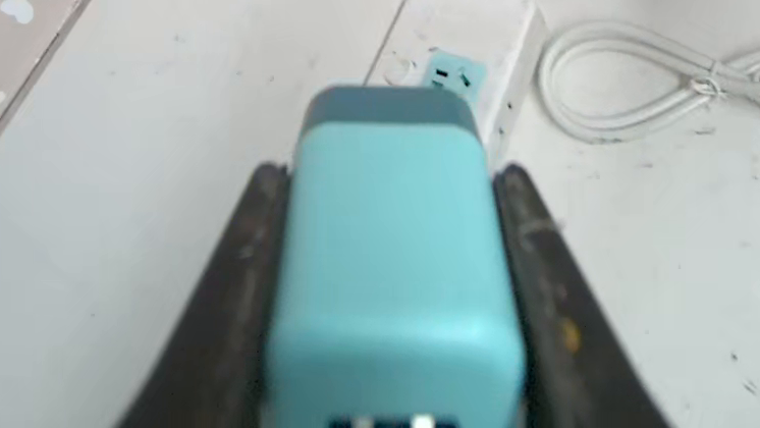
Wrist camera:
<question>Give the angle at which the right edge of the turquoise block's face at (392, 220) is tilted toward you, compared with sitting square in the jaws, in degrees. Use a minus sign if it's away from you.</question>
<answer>0</answer>
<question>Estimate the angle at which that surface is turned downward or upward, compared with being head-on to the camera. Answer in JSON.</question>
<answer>{"direction": "up", "degrees": 53}</answer>
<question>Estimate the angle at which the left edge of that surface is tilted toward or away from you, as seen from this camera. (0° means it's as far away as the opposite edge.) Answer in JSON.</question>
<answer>{"direction": "toward", "degrees": 1}</answer>
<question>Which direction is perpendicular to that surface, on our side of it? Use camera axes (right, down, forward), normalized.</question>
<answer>x=0.00, y=-0.80, z=-0.60</answer>
